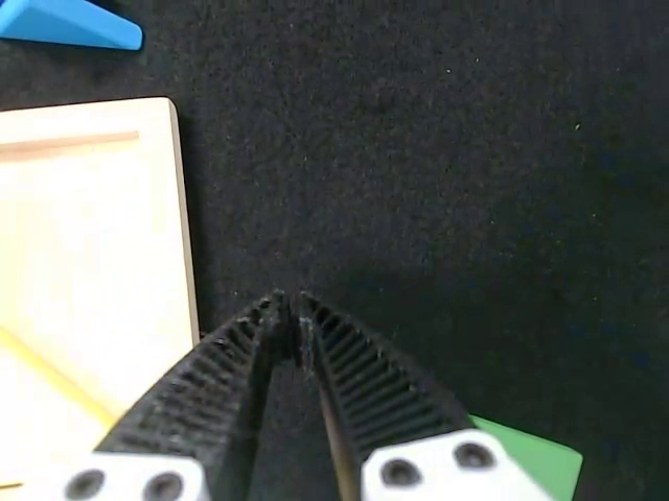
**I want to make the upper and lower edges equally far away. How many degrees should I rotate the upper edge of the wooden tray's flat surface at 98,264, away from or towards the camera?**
Turn it 4 degrees towards the camera.

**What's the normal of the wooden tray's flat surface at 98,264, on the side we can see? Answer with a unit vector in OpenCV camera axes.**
x=0.04, y=-0.09, z=-0.99

